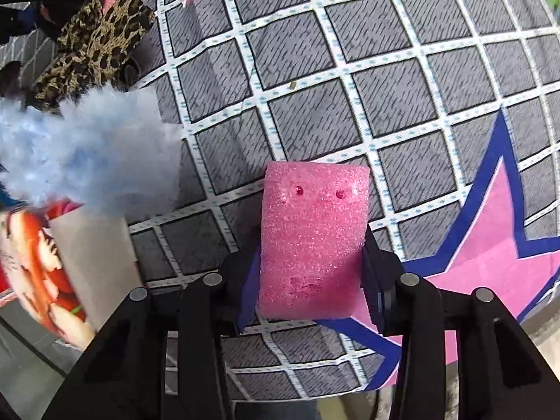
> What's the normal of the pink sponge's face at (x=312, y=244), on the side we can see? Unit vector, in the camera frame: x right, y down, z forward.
(-0.10, 0.15, -0.98)
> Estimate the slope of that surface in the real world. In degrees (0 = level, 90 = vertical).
8°
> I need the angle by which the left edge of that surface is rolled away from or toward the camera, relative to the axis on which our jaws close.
toward the camera by 1°
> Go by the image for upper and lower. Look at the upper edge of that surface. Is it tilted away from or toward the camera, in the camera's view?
toward the camera
